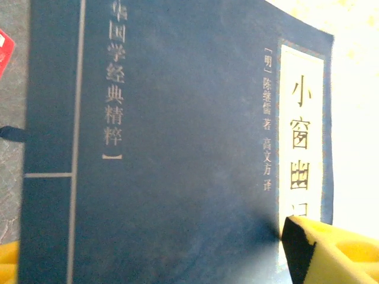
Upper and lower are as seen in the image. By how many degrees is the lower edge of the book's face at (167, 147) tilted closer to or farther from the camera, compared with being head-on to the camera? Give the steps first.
Normal (right, down, forward): x=0.51, y=-0.02, z=-0.86
Result: 0°
